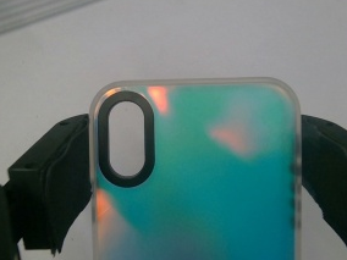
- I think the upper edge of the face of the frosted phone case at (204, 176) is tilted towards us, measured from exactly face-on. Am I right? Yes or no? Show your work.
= Normal (right, down, forward): [0.01, 0.08, -1.00]
Result: yes
